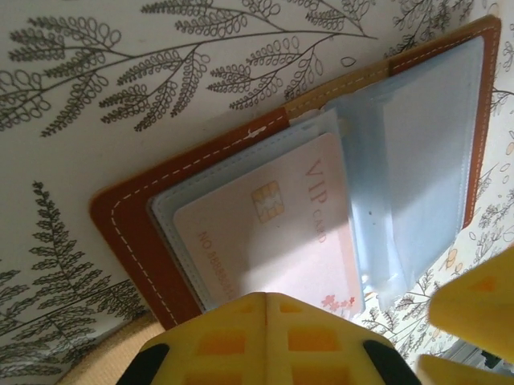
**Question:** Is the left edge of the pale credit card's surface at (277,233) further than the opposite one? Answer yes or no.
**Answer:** No.

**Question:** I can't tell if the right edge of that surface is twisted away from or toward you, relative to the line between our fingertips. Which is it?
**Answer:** Away from me.

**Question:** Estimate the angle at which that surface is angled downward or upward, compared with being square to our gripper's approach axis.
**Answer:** 5 degrees upward.

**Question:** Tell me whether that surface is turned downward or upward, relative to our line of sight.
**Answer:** Downward.

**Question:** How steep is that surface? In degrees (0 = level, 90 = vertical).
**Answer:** 3 degrees.

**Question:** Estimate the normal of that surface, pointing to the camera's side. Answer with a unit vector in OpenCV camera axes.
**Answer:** x=0.47, y=0.31, z=-0.83

